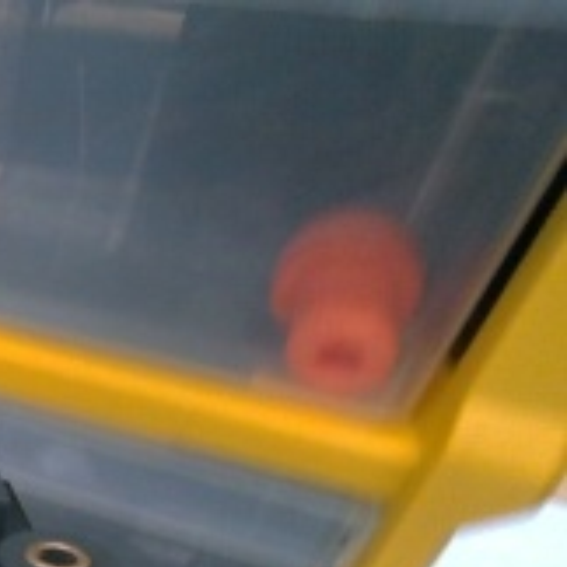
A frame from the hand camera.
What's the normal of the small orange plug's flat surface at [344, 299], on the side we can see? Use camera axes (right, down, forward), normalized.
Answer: x=0.01, y=0.32, z=-0.95
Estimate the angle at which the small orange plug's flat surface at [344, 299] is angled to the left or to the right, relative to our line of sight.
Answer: 4 degrees right
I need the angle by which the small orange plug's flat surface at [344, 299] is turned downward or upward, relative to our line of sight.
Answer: 20 degrees down
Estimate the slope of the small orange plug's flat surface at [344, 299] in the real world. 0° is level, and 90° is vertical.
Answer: 87 degrees
